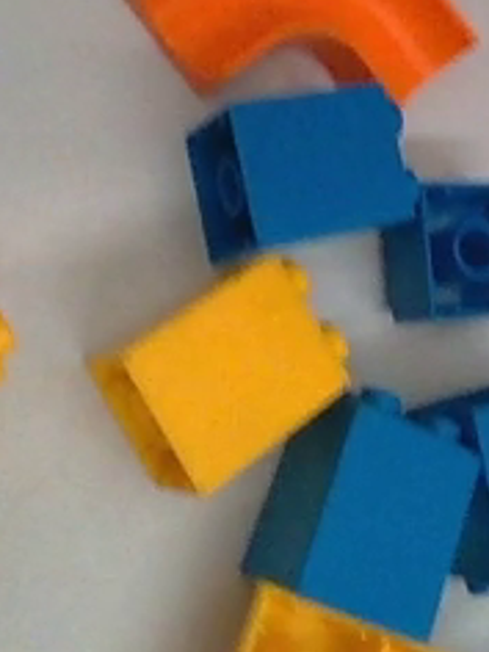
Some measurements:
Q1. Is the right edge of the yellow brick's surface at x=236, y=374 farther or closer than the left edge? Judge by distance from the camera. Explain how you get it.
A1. Normal (right, down, forward): x=0.34, y=-0.06, z=-0.94
Result: farther

